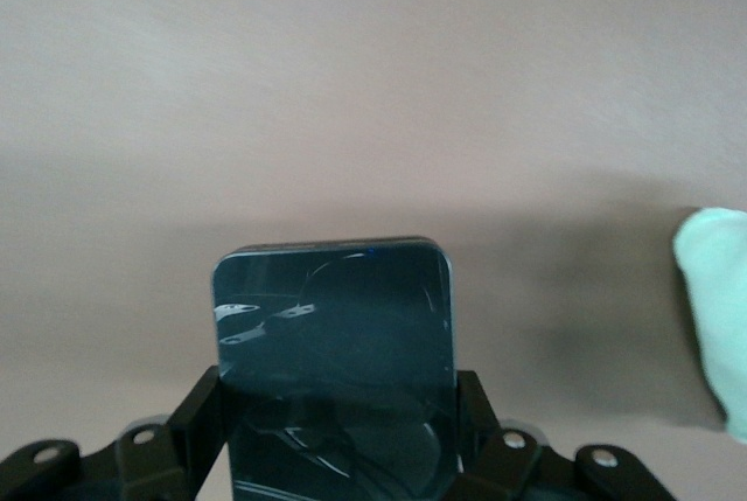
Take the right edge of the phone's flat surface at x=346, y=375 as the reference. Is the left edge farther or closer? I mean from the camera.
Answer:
farther
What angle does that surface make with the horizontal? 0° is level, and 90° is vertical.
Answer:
10 deg
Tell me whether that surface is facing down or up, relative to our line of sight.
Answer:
down
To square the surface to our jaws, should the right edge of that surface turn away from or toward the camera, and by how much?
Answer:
turn it 7 deg away from the camera
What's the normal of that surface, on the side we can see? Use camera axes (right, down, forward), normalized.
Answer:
(-0.11, 0.16, -0.98)
